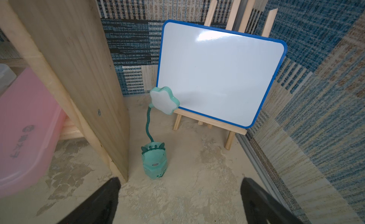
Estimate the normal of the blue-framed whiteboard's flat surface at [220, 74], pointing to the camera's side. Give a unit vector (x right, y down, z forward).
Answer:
x=-0.26, y=0.36, z=-0.90
